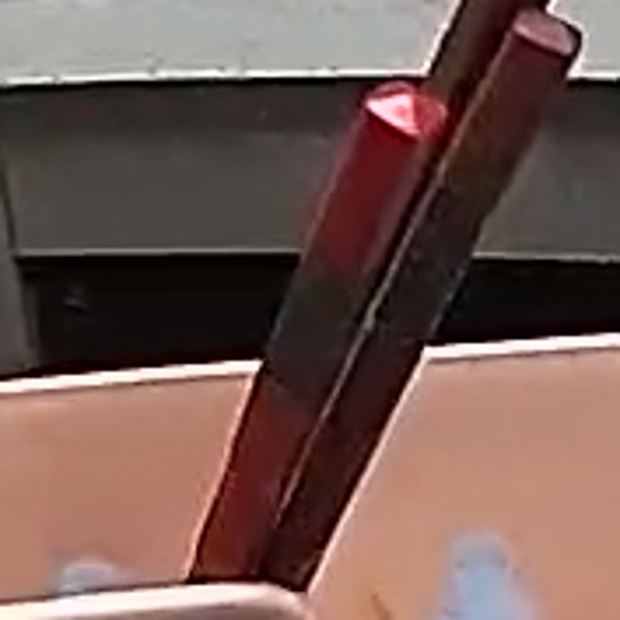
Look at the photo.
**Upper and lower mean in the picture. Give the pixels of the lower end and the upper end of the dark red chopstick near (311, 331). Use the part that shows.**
(211, 583) and (418, 82)

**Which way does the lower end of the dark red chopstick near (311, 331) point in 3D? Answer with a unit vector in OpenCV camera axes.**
x=-0.28, y=0.70, z=0.65

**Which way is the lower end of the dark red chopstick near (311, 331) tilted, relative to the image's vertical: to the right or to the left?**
To the left.

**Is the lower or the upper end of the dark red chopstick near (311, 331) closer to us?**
The upper end.

